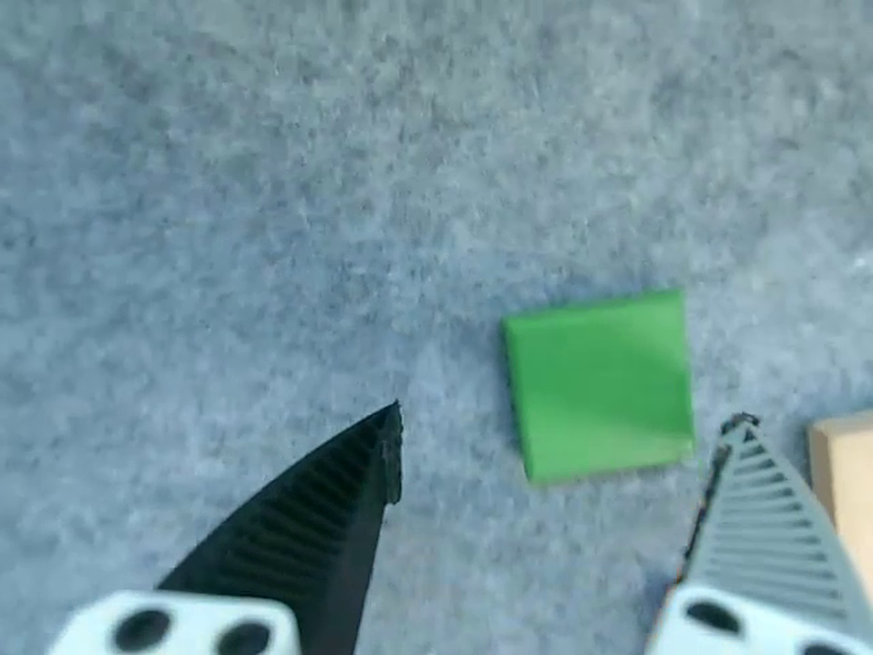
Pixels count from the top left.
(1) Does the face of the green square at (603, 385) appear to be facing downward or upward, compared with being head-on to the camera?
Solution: Down
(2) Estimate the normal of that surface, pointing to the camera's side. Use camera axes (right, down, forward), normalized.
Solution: (-0.02, 0.24, -0.97)
